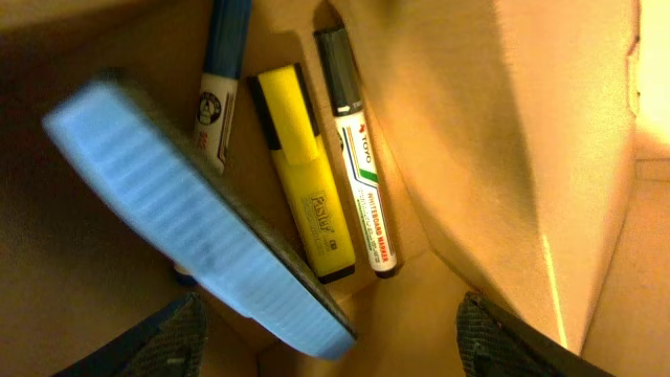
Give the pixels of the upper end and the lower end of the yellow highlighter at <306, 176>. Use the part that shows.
<273, 70> and <338, 278>
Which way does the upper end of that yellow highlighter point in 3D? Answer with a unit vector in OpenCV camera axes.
[-0.24, -0.87, -0.42]
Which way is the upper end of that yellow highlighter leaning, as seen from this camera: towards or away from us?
Towards us
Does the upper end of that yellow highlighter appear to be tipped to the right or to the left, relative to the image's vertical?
To the left
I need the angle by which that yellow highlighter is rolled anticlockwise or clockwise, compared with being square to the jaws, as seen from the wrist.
Anticlockwise by 15 deg
